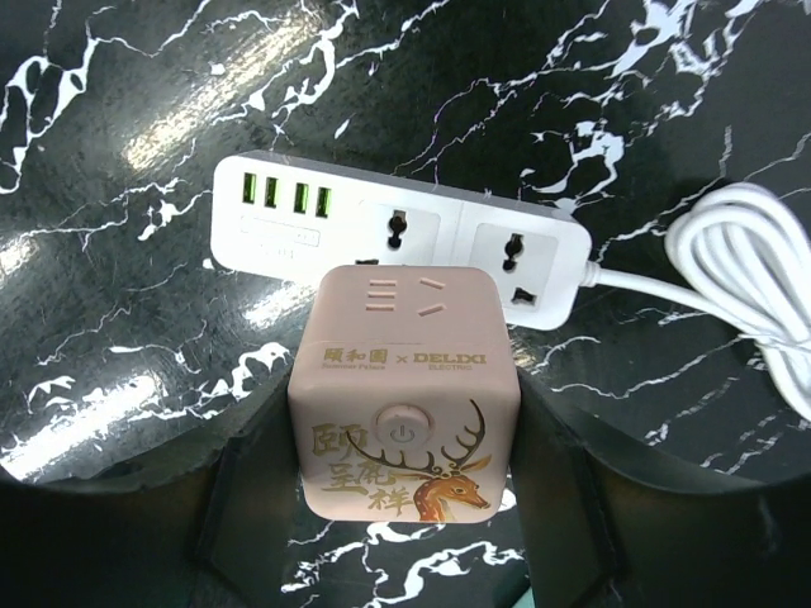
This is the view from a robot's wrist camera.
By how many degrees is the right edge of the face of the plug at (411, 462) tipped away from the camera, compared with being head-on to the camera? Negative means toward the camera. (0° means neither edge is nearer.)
0
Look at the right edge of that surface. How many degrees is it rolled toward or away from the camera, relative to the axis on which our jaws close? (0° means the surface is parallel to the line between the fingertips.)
0 deg
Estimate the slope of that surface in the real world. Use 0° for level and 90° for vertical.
6 deg
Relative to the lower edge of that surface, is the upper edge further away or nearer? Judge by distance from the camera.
nearer
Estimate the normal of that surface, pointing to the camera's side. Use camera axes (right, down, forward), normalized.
[-0.02, 0.44, -0.90]
